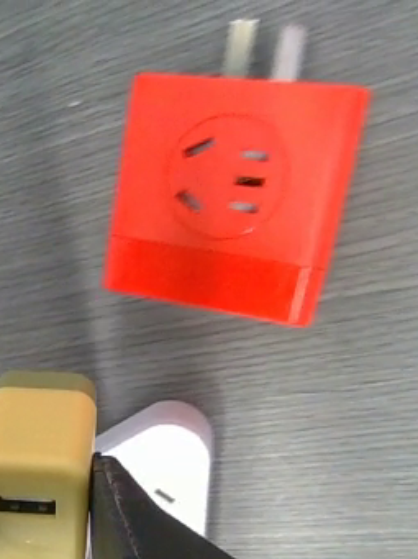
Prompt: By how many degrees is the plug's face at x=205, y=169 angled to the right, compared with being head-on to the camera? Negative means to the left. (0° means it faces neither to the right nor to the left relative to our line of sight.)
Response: -12

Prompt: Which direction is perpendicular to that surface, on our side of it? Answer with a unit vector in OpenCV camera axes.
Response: x=-0.20, y=0.06, z=-0.98

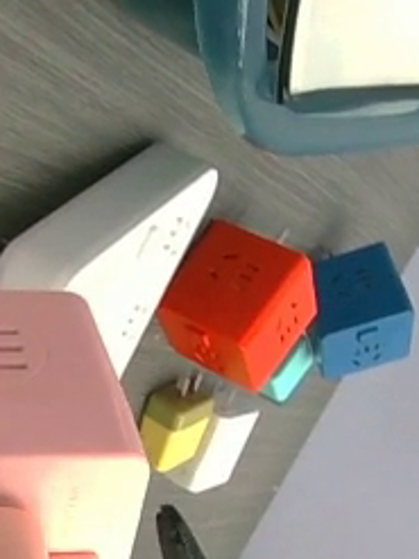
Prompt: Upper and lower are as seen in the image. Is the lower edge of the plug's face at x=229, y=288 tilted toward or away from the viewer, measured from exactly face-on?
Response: Toward.

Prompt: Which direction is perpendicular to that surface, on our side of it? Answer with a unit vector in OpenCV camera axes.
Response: x=-0.13, y=-0.44, z=-0.89

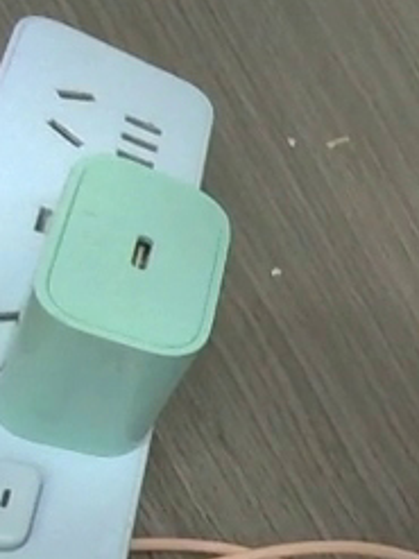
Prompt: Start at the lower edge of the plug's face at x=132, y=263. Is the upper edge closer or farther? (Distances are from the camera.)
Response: Farther.

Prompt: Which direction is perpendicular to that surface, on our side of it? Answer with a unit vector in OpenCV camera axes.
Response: x=0.29, y=-0.57, z=-0.77

